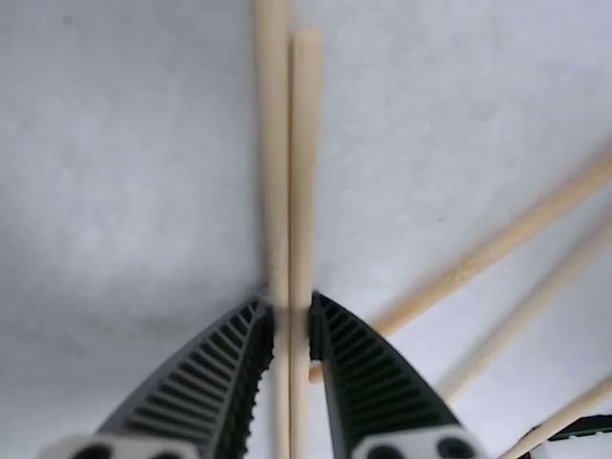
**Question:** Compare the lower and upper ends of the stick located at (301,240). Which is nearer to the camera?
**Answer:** upper

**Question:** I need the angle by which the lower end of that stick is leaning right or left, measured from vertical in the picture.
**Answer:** 1 deg left

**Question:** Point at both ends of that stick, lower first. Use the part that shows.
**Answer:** (296,458) and (306,29)

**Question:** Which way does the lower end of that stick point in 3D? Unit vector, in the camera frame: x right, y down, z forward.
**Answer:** (-0.02, 0.87, 0.49)

